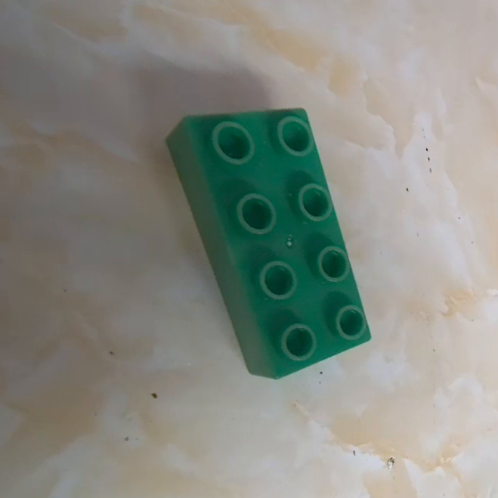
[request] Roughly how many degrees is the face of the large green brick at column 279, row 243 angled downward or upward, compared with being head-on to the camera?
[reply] upward by 8 degrees
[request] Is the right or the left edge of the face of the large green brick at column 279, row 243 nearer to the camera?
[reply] the left edge
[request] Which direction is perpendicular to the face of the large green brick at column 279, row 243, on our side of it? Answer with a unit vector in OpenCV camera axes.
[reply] x=0.30, y=-0.12, z=-0.95
